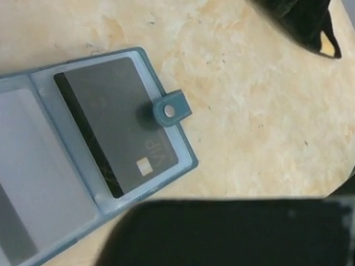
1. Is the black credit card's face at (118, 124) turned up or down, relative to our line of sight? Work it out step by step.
Normal (right, down, forward): [0.64, -0.21, -0.74]
Result: Up
